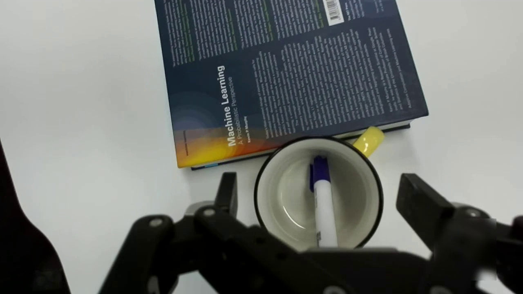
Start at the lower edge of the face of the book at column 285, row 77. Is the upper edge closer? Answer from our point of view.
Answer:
No.
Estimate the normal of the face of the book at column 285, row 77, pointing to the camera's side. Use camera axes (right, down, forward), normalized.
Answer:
(-0.17, -0.14, -0.97)
